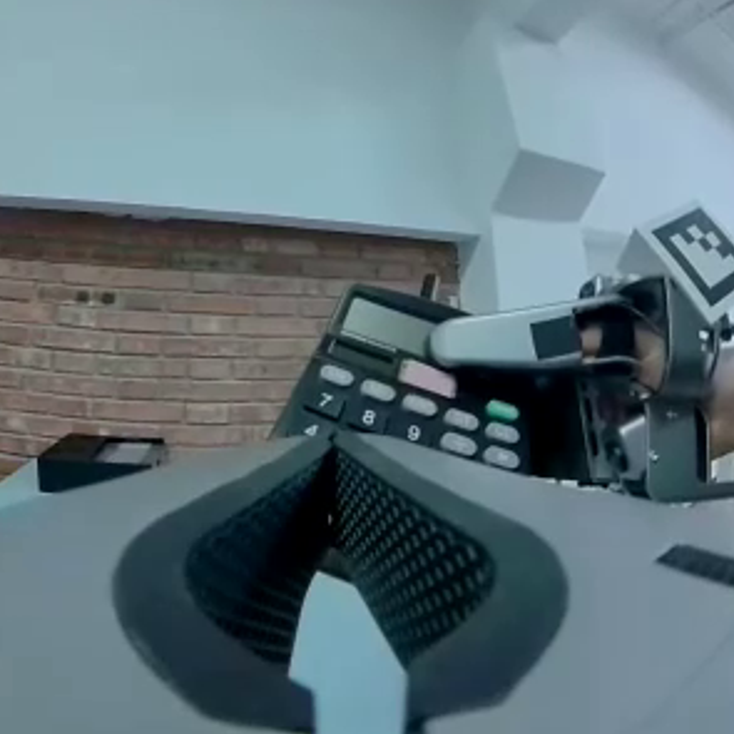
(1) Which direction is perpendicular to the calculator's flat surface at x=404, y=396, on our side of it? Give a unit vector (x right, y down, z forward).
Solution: [0.22, -0.49, -0.85]
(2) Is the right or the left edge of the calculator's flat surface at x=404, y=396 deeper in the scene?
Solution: right
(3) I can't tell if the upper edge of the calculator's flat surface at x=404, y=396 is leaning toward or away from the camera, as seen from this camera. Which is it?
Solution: away
